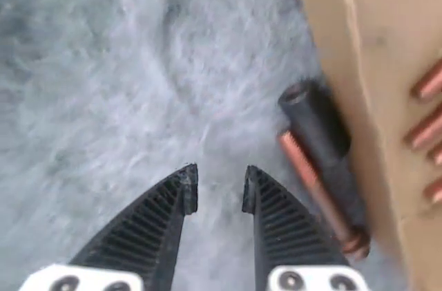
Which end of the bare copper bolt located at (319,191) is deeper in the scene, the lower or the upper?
lower
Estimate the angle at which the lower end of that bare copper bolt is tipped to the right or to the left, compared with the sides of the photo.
33 degrees right
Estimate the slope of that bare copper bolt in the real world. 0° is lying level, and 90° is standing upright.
0 degrees
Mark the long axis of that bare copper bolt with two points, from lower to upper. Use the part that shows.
(362,258) and (282,134)
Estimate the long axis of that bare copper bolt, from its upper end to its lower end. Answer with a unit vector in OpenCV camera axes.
[0.56, 0.78, 0.27]
